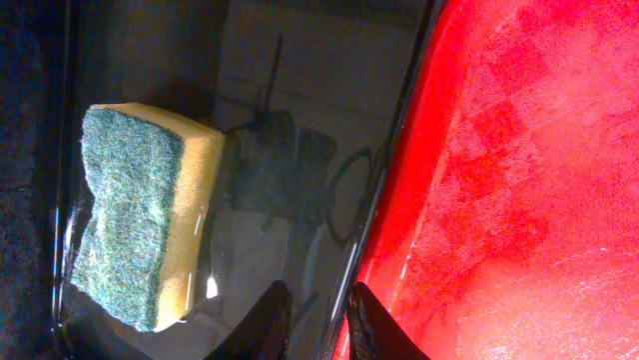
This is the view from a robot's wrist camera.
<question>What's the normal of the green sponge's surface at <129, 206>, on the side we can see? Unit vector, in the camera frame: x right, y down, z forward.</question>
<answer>(-0.36, 0.13, -0.92)</answer>
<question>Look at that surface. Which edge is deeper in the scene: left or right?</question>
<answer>Left.</answer>
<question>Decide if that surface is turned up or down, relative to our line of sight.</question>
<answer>Down.</answer>
